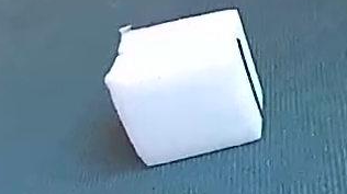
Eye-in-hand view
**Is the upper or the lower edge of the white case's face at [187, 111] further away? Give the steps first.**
Normal (right, down, forward): x=-0.10, y=0.57, z=-0.81
Result: lower

